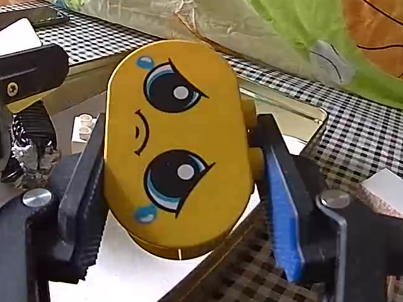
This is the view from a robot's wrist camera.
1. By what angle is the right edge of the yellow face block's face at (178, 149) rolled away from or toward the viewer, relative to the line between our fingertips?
0°
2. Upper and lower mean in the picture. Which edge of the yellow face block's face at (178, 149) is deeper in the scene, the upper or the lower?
upper
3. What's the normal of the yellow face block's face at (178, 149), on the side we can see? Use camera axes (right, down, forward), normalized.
x=0.04, y=-0.36, z=-0.93
